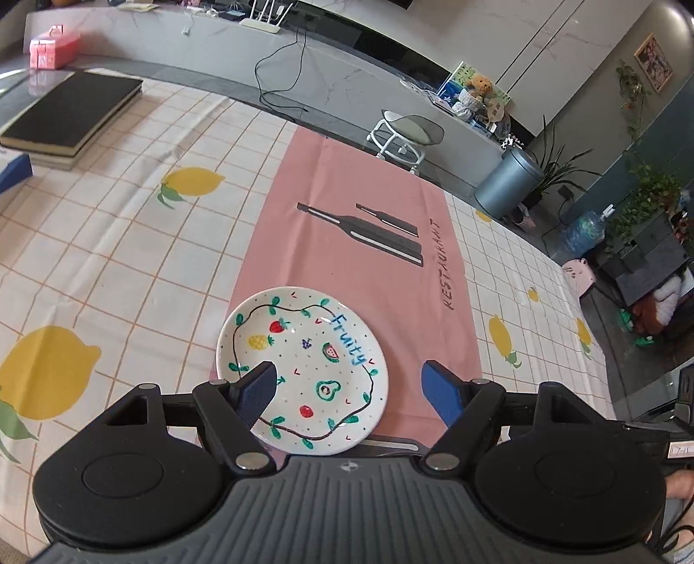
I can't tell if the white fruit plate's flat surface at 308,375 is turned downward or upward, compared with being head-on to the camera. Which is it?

up

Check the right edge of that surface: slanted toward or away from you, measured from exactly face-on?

away

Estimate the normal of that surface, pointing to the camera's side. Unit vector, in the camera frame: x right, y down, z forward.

x=0.43, y=-0.56, z=-0.71

